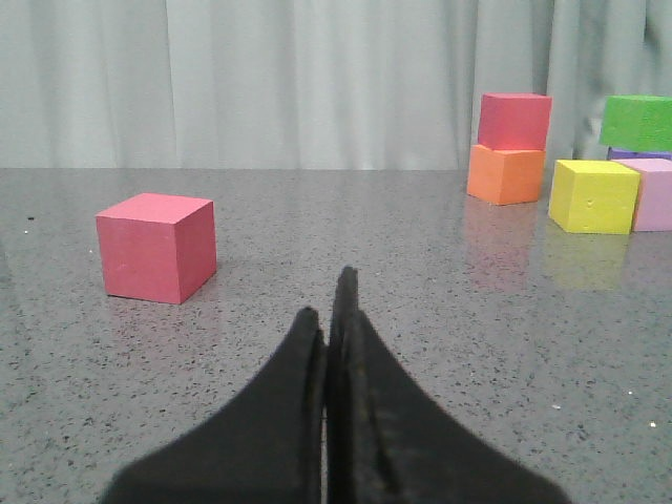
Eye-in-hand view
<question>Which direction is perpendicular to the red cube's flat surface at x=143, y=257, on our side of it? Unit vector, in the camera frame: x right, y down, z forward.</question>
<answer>[-0.23, 0.36, -0.90]</answer>
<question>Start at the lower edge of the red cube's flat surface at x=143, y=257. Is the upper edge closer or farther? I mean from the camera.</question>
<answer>Closer</answer>
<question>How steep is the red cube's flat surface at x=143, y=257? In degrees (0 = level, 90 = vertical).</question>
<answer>90 degrees</answer>
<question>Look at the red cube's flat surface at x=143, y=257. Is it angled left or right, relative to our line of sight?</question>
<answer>Left</answer>
